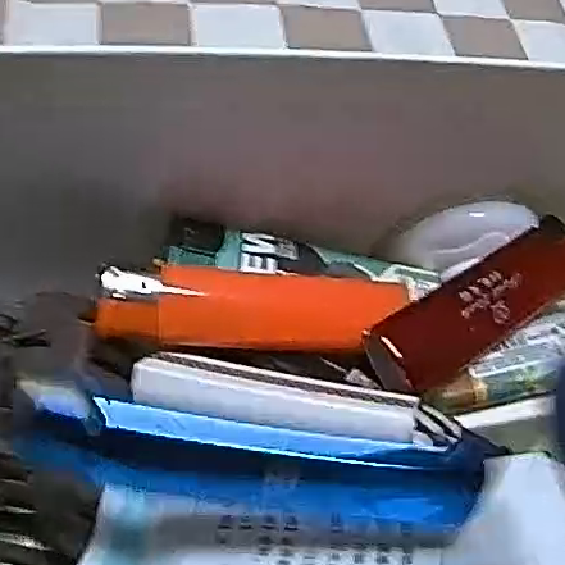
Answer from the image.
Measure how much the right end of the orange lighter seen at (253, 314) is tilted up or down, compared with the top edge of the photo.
1 degree down

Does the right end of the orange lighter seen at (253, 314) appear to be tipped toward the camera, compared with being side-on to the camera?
Nope

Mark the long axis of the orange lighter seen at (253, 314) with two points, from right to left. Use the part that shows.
(413, 314) and (93, 309)

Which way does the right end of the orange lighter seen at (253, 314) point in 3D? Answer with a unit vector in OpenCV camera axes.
(0.96, 0.02, 0.27)

